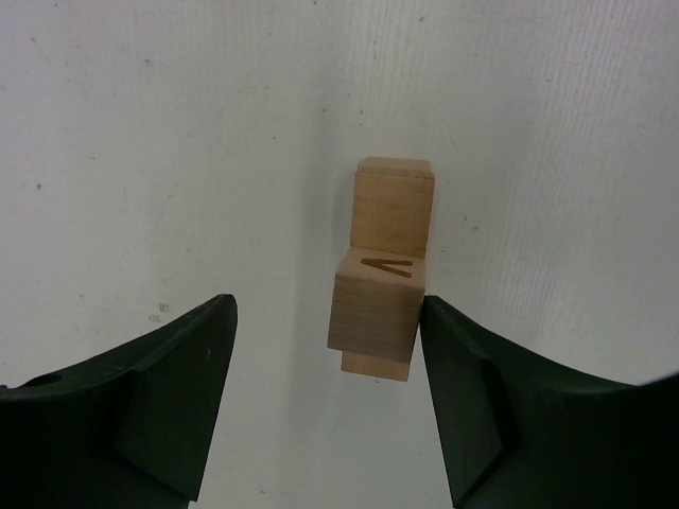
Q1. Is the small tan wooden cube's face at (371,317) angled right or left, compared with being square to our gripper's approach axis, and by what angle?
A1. 17 degrees left

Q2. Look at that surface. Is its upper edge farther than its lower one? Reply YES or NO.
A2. NO

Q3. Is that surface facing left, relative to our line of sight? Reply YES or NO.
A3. YES

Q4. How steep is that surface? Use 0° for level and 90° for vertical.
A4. 7 degrees

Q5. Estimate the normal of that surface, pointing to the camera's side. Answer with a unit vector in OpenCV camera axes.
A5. x=-0.24, y=0.21, z=-0.95

